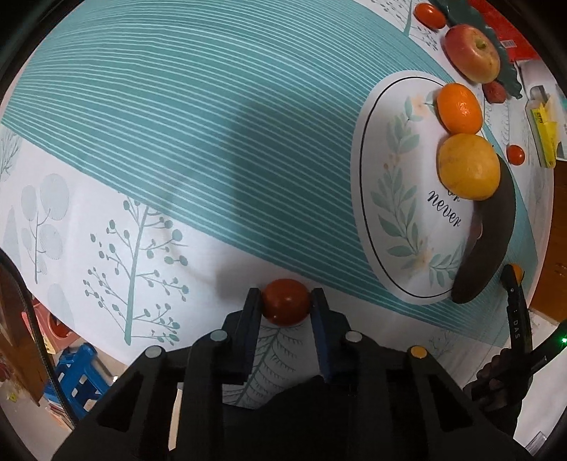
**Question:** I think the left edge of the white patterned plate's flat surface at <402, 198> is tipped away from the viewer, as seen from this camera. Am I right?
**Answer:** No.

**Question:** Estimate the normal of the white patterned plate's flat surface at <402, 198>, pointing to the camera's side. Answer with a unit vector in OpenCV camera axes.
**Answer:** x=0.18, y=0.15, z=-0.97

